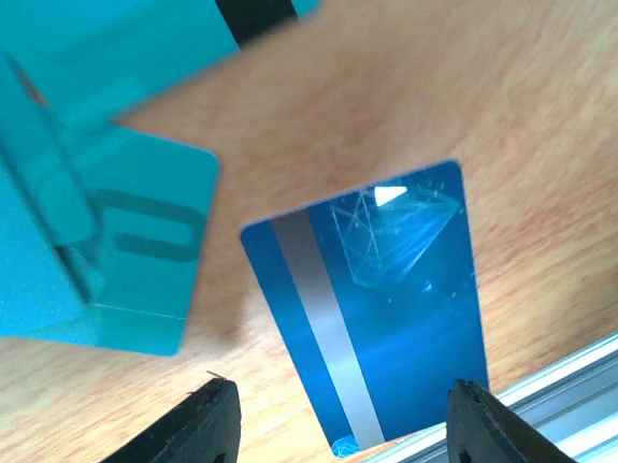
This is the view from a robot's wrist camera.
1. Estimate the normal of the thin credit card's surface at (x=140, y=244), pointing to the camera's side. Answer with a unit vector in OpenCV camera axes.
[0.13, 0.39, -0.91]
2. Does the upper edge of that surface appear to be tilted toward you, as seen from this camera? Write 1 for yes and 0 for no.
1
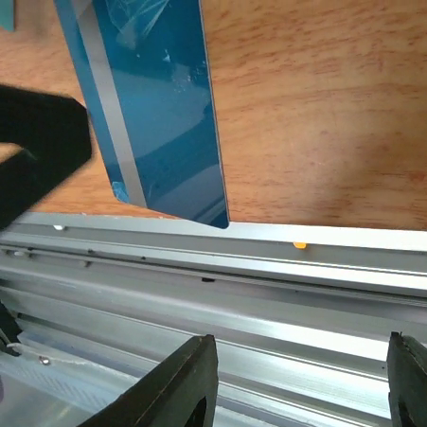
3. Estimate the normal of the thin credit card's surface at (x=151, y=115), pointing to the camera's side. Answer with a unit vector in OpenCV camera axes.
[-0.59, 0.46, -0.67]
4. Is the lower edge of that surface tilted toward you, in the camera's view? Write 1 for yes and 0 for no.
0
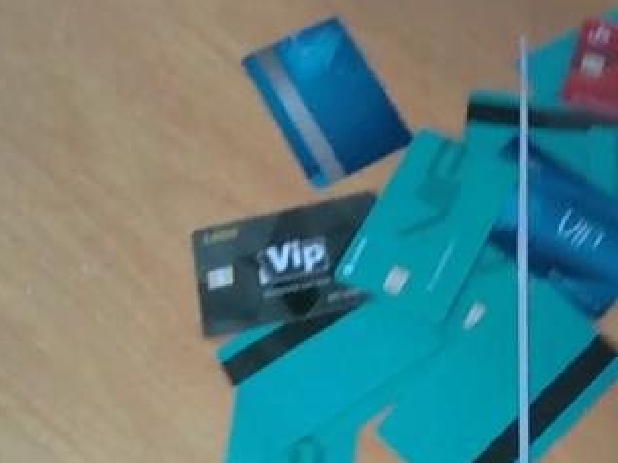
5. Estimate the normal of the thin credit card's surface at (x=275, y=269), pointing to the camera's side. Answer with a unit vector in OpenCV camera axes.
[-0.21, -0.39, -0.89]
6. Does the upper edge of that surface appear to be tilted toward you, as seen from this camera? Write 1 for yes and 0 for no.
0
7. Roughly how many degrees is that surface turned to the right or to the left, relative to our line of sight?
to the left by 16 degrees
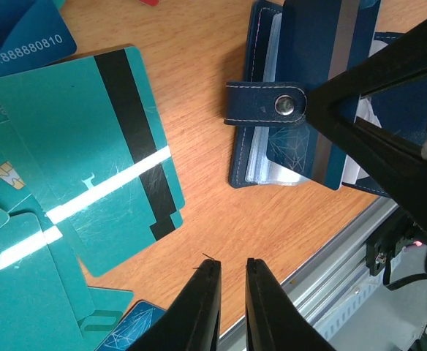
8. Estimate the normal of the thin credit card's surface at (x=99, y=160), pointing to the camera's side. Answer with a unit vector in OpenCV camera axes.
[0.53, 0.36, -0.77]
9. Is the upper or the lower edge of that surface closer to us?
the upper edge
